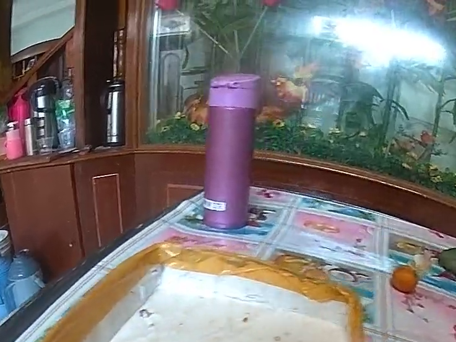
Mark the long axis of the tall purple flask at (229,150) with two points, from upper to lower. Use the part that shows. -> (238,73) and (222,229)
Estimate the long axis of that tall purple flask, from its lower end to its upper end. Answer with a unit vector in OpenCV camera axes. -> (0.09, -0.98, -0.17)
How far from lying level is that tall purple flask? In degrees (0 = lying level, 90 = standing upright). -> 88°
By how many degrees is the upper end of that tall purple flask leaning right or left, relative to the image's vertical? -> Right by 6°
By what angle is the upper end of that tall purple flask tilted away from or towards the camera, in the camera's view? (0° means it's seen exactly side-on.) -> Towards the camera by 7°
